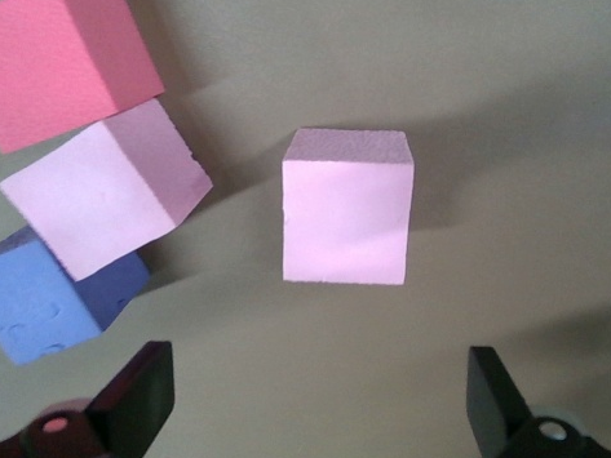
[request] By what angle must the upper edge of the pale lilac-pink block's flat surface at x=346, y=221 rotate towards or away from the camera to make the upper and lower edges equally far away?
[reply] turn it away from the camera by 23 degrees
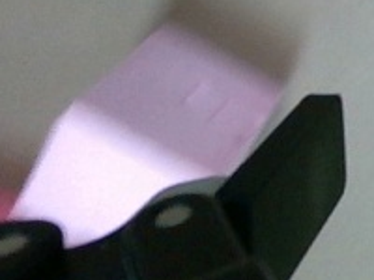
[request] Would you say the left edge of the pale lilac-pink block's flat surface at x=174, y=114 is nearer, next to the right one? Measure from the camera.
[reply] yes
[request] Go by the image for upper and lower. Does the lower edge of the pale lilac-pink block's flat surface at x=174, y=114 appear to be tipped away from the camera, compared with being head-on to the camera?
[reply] no
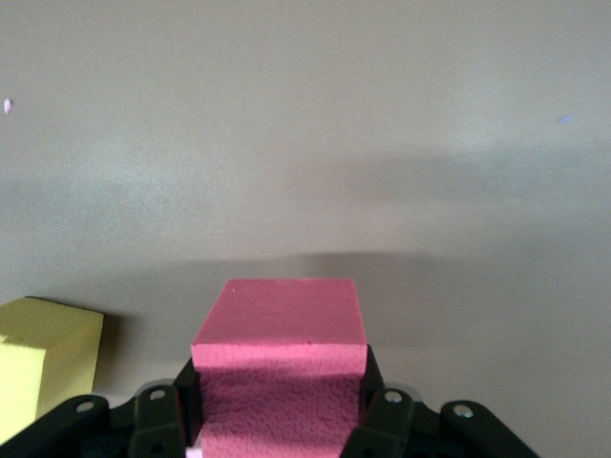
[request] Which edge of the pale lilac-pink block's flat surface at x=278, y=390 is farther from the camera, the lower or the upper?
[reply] lower
